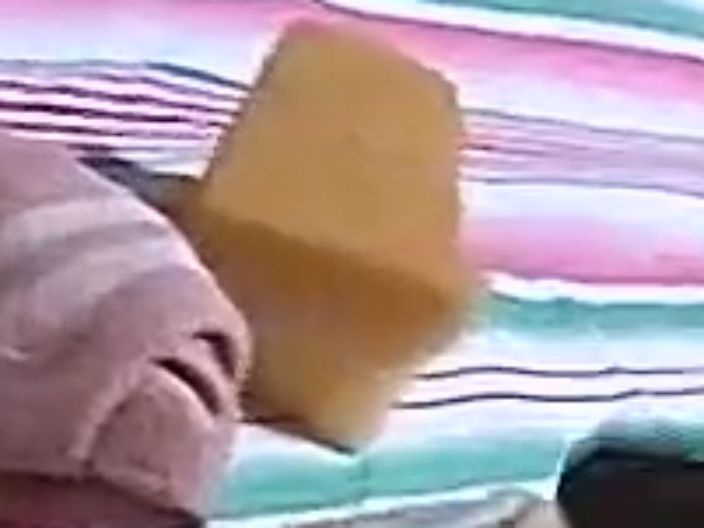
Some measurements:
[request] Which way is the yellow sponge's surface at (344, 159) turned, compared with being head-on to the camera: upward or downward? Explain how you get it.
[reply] Normal (right, down, forward): [0.36, -0.72, -0.60]
Result: Up
